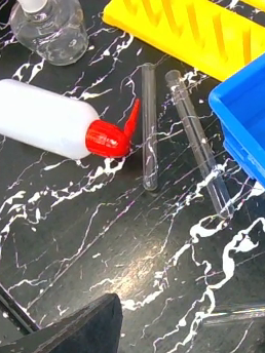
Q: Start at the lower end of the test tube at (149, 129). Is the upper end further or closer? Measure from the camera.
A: Further.
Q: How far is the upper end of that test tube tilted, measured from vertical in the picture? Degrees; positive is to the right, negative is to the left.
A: -1
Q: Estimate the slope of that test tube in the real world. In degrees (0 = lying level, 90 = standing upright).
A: 3°.
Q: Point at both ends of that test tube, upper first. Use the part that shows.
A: (149, 63) and (150, 190)
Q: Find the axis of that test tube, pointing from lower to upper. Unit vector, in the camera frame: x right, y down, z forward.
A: x=0.01, y=-0.93, z=0.36
